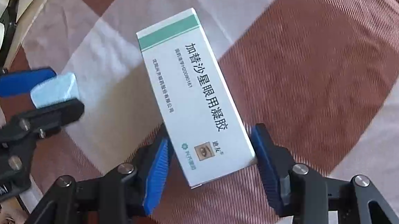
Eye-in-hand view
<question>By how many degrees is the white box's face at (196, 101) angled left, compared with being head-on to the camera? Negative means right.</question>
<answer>10</answer>
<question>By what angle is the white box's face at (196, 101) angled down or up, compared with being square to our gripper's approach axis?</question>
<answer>Up by 29 degrees.</answer>
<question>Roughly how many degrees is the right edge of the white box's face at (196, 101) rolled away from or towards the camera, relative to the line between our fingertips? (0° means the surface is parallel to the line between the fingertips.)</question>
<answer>Towards the camera by 6 degrees.</answer>
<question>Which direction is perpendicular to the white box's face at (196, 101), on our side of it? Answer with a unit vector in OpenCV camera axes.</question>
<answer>x=-0.15, y=-0.05, z=-0.99</answer>
